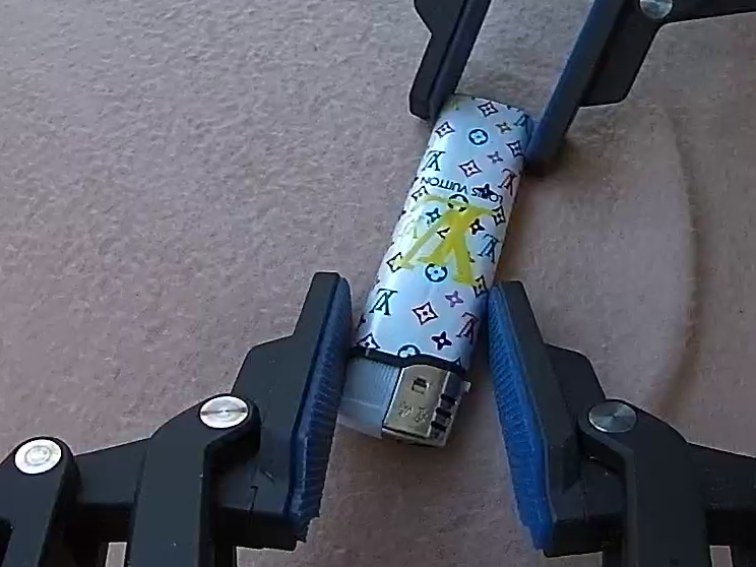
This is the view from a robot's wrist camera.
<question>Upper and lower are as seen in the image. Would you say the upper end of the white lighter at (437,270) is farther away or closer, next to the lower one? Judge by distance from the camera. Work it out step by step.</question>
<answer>Ends: upper (490,100); lower (380,438)
Axis, lower to upper (right, down, forward): (0.33, -0.89, 0.33)
Result: Farther away</answer>
